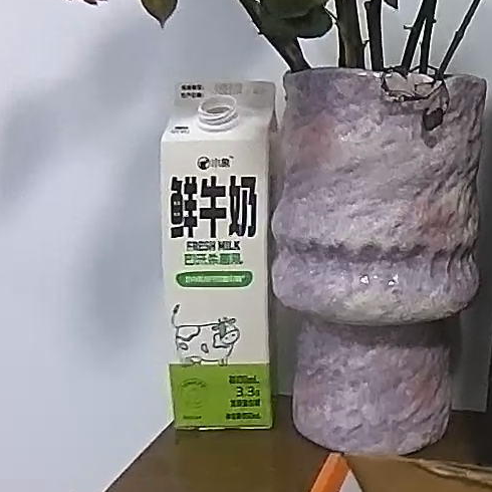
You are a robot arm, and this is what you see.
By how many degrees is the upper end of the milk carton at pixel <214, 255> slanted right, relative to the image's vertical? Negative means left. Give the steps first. Ends: upper <218, 81>; lower <222, 429>
Result: -1
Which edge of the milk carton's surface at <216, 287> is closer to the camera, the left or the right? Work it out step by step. Normal (right, down, forward): [-0.13, 0.19, -0.97]
Result: Right
